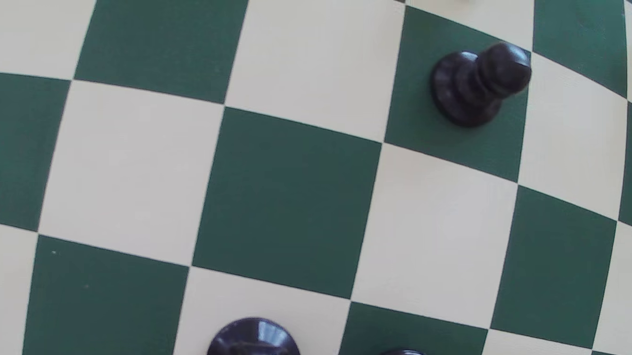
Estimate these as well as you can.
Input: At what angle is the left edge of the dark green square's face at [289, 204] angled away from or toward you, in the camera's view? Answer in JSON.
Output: {"direction": "toward", "degrees": 6}
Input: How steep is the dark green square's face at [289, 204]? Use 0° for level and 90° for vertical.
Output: 0°
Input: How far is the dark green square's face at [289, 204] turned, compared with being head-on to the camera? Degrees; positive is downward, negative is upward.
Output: -1
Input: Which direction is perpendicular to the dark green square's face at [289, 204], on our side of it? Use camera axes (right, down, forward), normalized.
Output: [0.15, -0.06, -0.99]
